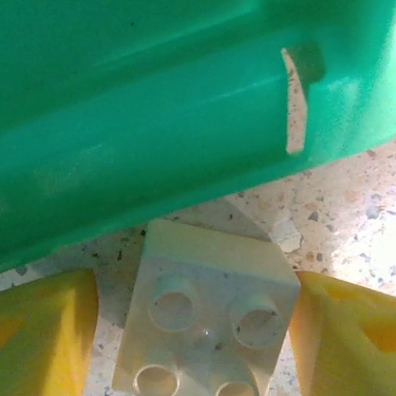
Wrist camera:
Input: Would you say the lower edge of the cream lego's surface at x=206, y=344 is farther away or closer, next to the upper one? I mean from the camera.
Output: farther away
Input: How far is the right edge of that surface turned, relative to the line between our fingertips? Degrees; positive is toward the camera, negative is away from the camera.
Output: -1
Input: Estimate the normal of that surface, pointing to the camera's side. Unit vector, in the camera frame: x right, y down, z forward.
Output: [0.02, 0.23, -0.97]
